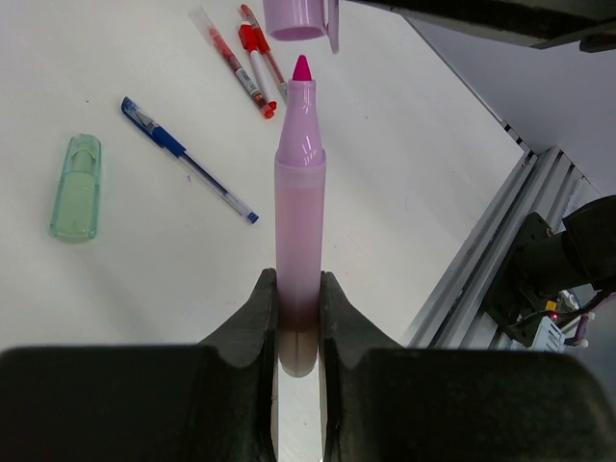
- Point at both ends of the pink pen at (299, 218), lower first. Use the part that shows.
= (297, 375) and (301, 55)
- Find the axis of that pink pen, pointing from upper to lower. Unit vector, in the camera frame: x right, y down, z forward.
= [-0.02, 0.91, 0.41]
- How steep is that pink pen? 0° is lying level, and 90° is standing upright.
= 45°
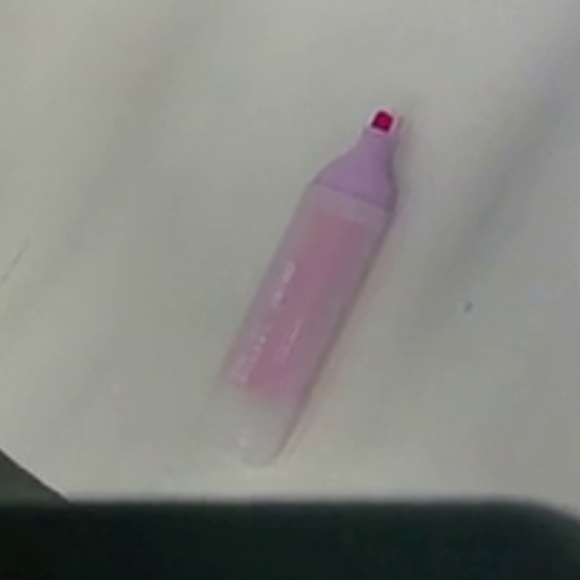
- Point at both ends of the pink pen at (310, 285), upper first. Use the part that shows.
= (387, 111) and (234, 455)
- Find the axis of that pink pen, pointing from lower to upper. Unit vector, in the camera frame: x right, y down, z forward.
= [0.40, -0.92, -0.01]
